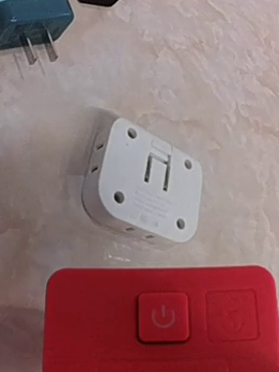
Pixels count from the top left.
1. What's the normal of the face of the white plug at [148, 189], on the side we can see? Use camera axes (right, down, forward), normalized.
x=0.60, y=-0.24, z=-0.76
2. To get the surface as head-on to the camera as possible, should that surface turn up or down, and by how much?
turn it down by 17 degrees
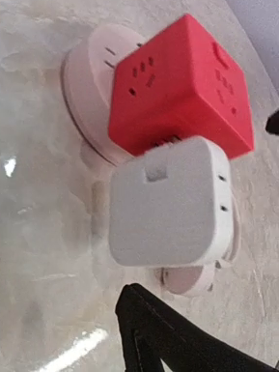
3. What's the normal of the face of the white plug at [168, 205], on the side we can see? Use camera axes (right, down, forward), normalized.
x=-0.61, y=-0.18, z=-0.77
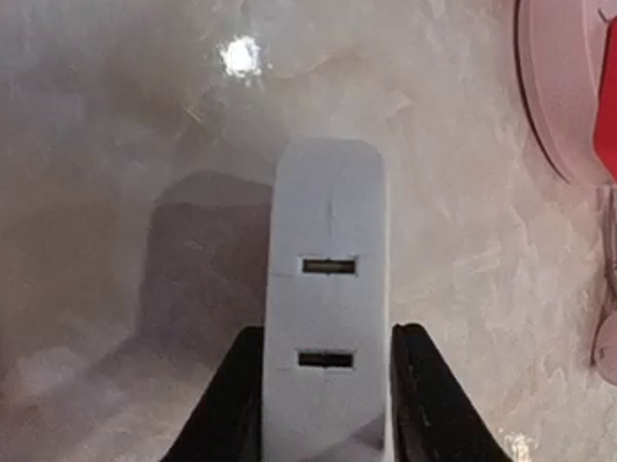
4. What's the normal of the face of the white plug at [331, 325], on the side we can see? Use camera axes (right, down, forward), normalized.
x=0.05, y=-0.17, z=-0.98
